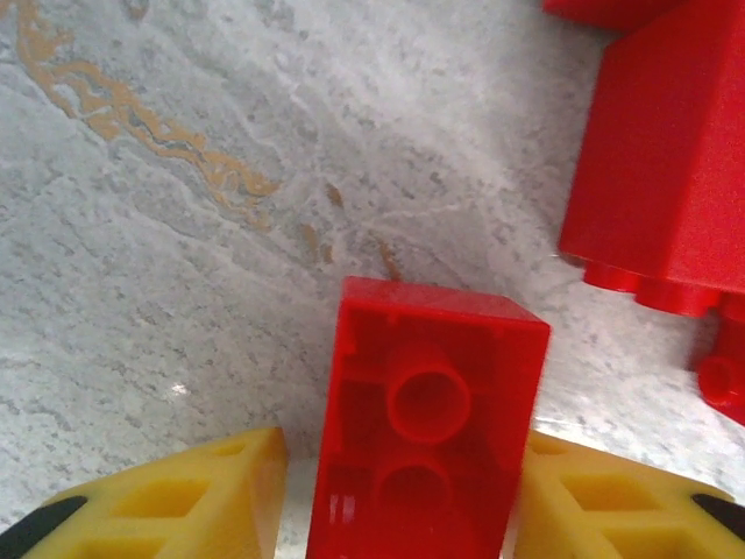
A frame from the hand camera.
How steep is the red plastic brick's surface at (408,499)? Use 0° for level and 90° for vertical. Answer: 7°
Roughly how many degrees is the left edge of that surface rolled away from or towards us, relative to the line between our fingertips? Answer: 0°
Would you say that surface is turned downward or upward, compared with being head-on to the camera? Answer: down
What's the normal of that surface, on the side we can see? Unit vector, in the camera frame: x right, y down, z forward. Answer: [-0.02, 0.09, -1.00]
